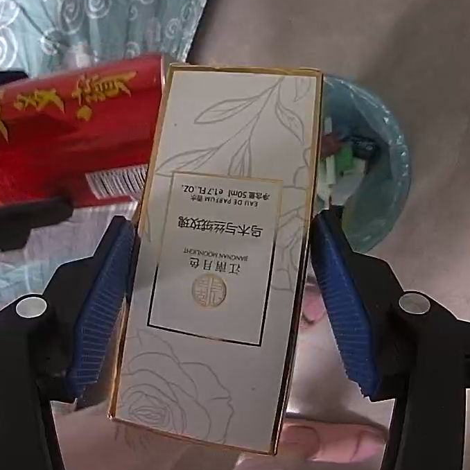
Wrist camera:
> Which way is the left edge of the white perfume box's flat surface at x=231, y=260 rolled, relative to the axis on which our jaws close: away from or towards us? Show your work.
Normal (right, down, forward): x=-0.21, y=-0.09, z=-0.97
Line between the fingertips: x=1.00, y=0.00, z=0.03
Result: away
